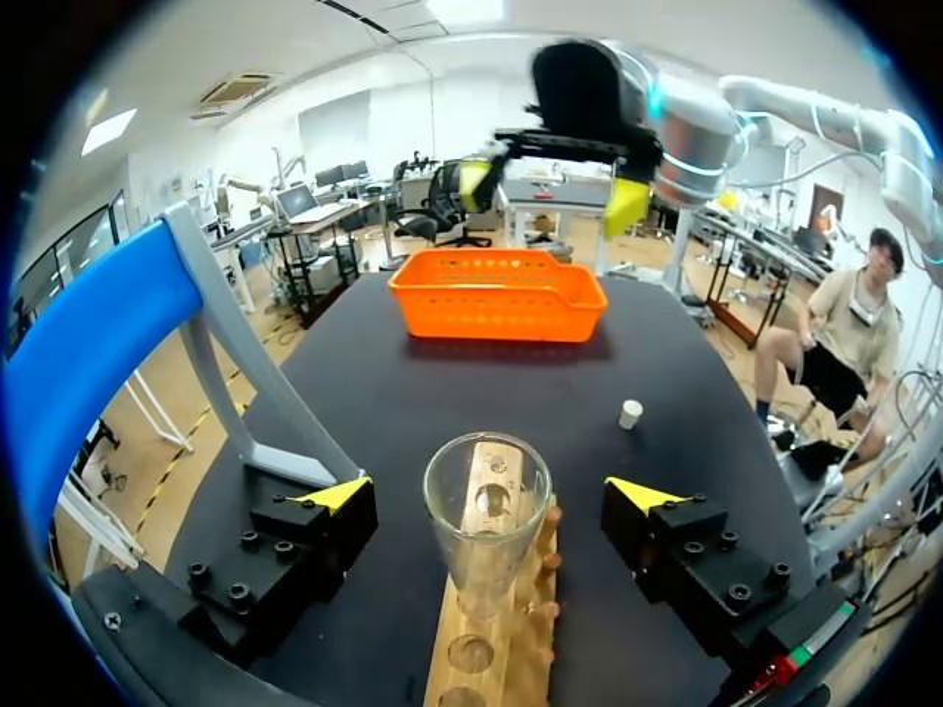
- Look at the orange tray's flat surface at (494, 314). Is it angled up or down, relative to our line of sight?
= Down.
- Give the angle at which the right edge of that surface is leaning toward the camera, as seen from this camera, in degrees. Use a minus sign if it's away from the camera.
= 6
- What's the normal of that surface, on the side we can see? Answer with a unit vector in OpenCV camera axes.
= [-0.12, 0.72, -0.68]
